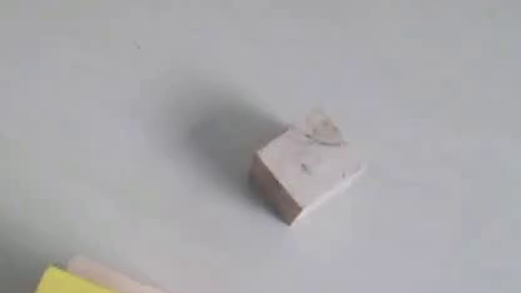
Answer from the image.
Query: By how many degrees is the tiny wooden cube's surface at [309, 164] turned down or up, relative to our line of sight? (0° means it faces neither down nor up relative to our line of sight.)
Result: 19° up
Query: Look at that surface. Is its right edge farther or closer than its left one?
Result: farther
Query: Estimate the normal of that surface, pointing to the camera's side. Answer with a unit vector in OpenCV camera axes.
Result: x=0.09, y=-0.35, z=-0.93
